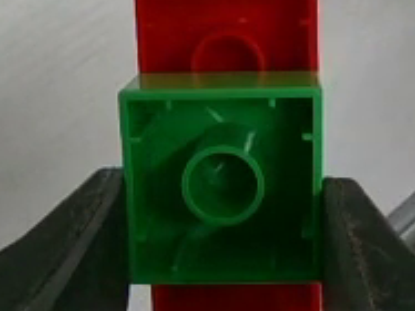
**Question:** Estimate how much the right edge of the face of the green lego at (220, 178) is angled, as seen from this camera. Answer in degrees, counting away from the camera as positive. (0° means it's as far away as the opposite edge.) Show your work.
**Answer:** Normal (right, down, forward): [-0.01, 0.26, -0.97]
Result: 0

